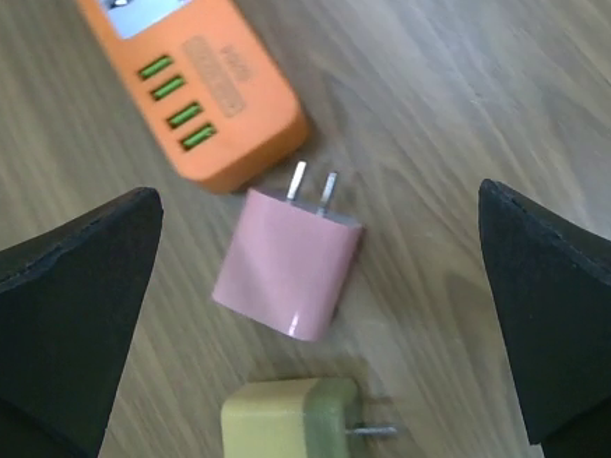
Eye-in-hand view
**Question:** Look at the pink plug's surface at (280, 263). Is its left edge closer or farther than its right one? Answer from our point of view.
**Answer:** Farther

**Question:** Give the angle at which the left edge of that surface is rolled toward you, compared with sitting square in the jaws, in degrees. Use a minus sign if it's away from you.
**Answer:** -13

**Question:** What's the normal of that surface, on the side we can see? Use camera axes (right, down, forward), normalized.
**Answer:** x=-0.28, y=-0.01, z=-0.96

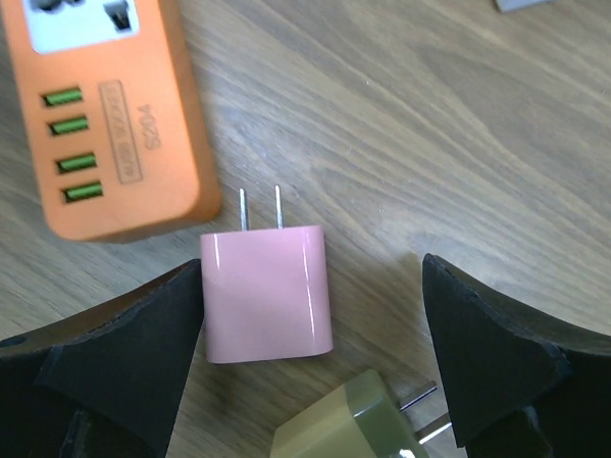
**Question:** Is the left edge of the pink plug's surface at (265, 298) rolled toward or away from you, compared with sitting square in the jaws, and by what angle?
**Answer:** Toward by 4°

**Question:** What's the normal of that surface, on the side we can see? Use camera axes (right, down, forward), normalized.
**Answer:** x=0.00, y=-0.06, z=-1.00

